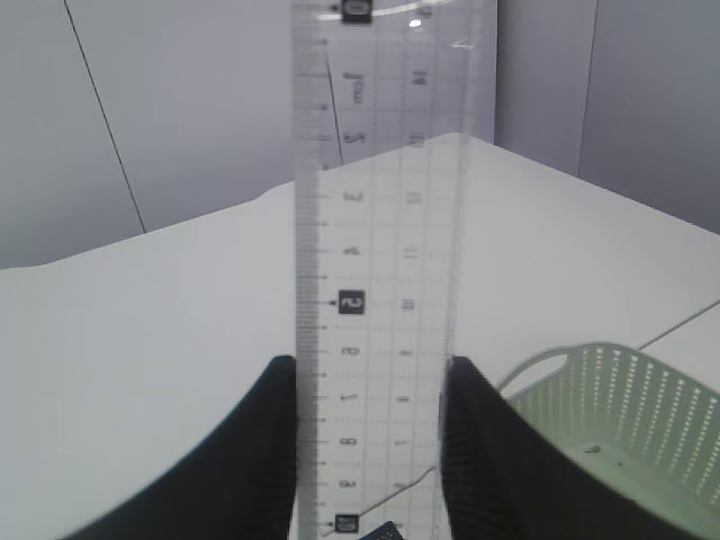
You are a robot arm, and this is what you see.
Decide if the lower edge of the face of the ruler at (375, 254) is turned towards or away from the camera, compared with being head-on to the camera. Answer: away
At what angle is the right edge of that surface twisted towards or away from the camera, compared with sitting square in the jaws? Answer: 2° away
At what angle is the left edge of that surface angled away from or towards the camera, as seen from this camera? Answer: 3° towards
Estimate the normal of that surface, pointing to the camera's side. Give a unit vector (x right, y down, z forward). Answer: [0.02, 0.27, -0.96]
